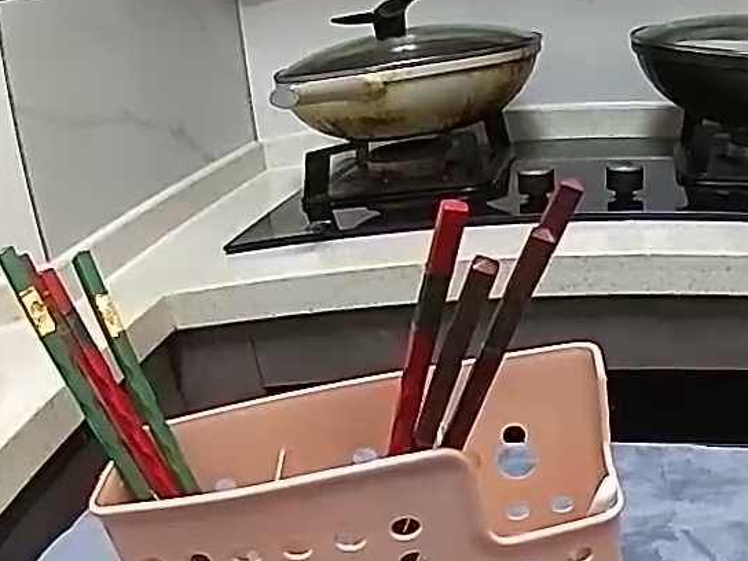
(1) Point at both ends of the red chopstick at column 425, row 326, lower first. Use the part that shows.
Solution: column 399, row 454 and column 456, row 199
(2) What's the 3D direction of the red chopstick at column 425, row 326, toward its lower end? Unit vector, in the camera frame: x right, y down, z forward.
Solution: (-0.14, 0.88, 0.46)
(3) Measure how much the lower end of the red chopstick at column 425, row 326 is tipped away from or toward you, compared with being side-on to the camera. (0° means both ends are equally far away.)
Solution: 31 degrees away
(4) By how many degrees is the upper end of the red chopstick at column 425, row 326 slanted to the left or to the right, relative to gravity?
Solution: 19 degrees right
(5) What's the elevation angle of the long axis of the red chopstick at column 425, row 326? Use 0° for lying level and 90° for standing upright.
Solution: 68 degrees
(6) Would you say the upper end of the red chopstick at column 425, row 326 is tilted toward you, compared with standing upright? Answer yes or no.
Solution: yes
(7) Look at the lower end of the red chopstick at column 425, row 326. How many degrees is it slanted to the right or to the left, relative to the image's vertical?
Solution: 13 degrees left
